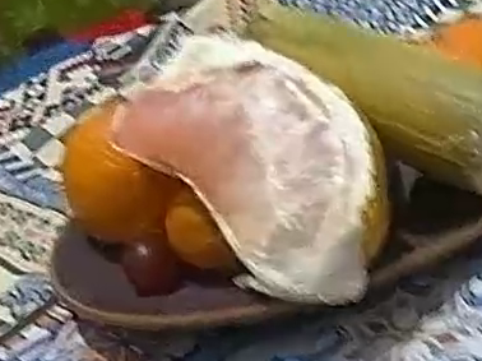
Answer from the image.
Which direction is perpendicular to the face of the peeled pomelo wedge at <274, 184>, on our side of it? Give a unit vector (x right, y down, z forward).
[-0.50, -0.46, -0.74]
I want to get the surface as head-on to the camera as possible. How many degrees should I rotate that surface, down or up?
turn it 31 deg down
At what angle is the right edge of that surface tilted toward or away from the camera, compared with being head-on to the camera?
31 deg toward
